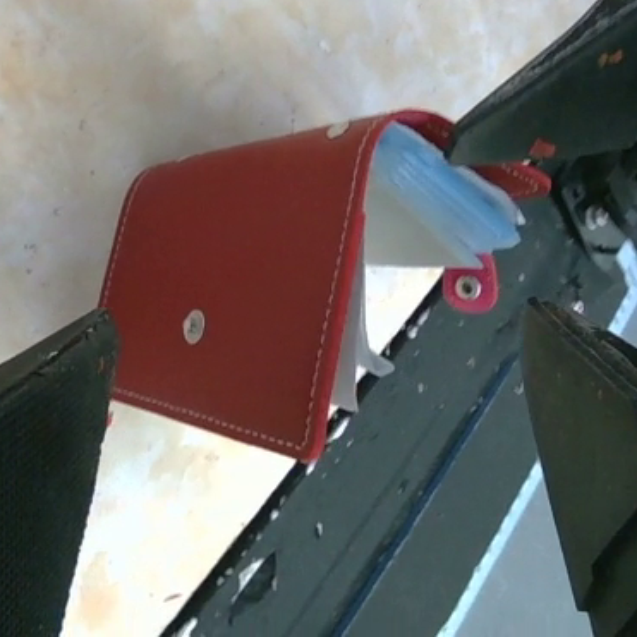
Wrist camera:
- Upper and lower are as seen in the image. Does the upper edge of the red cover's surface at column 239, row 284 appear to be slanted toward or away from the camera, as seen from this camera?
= Away.
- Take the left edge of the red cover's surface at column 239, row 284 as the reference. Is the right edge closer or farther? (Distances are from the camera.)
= Closer.
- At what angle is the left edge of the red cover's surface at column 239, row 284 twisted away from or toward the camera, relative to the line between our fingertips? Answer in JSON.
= {"direction": "away", "degrees": 42}
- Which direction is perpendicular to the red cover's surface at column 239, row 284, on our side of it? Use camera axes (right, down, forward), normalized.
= [-0.68, -0.19, -0.71]
